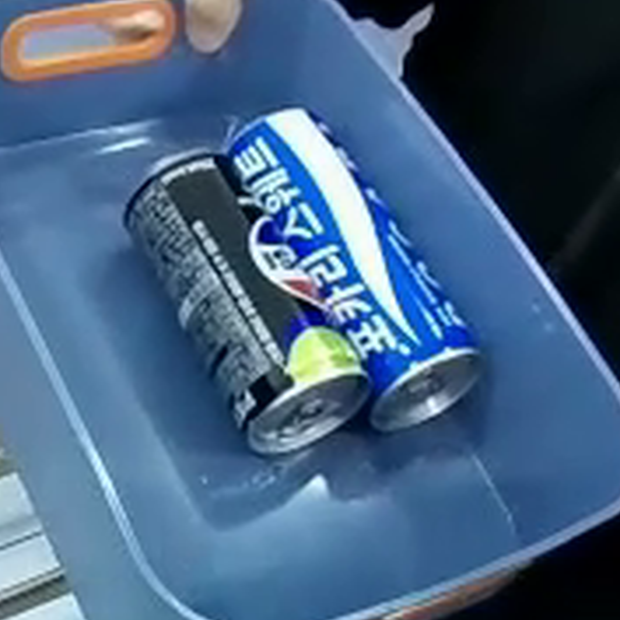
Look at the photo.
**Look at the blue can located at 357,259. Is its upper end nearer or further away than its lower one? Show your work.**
Ends: upper 261,115; lower 447,407
Axis, lower to upper (right, down, forward): (-0.47, -0.79, 0.39)
Result: further away

